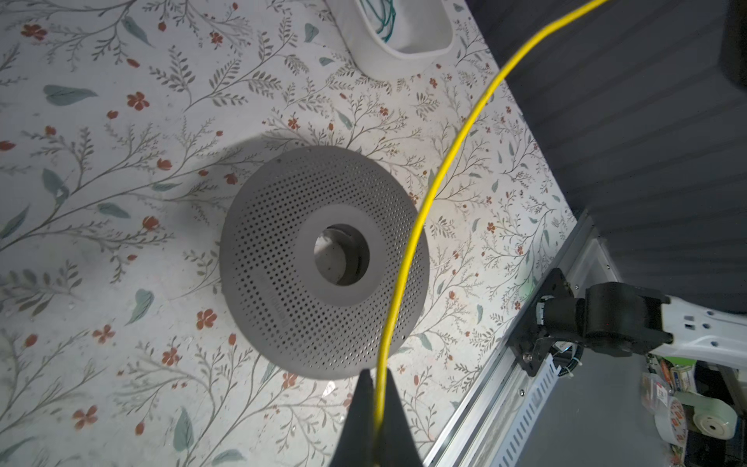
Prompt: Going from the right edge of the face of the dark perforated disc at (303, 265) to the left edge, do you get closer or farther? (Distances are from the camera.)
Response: closer

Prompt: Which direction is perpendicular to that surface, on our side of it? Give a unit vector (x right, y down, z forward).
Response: x=0.46, y=-0.20, z=-0.86

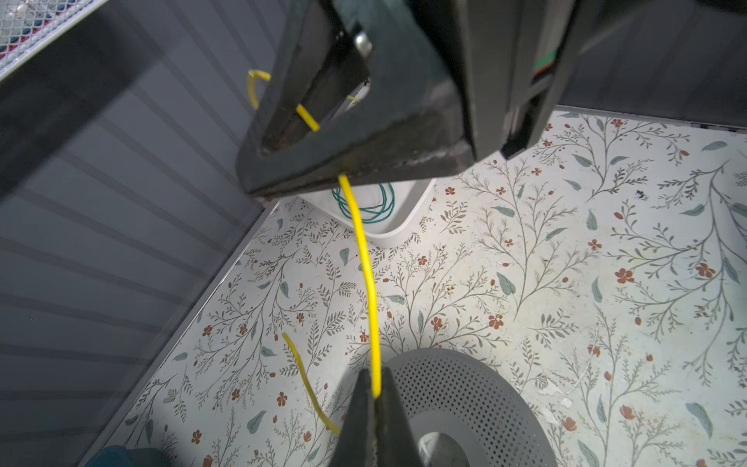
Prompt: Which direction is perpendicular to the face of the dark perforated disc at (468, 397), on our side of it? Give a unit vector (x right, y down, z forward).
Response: x=-0.29, y=-0.47, z=-0.84

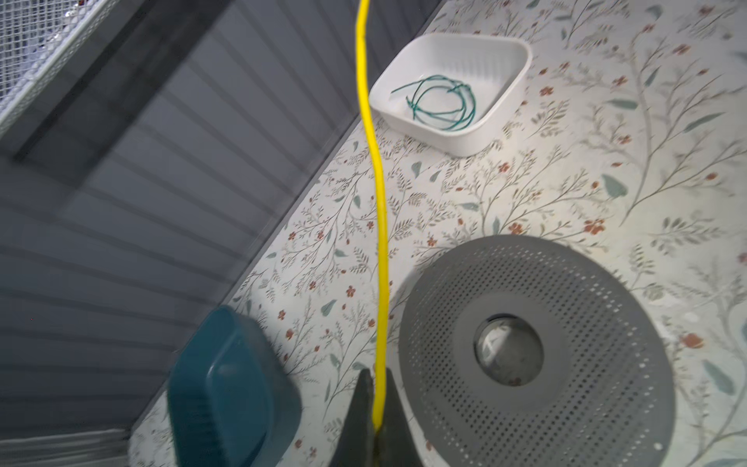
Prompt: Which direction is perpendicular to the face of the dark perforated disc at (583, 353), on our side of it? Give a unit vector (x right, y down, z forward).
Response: x=-0.48, y=-0.43, z=-0.76

